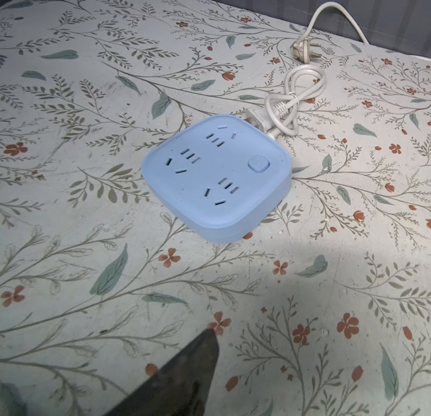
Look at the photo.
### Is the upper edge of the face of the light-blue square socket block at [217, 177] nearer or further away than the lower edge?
Further away.

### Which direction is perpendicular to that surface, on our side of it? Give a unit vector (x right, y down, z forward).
[-0.20, -0.52, -0.83]

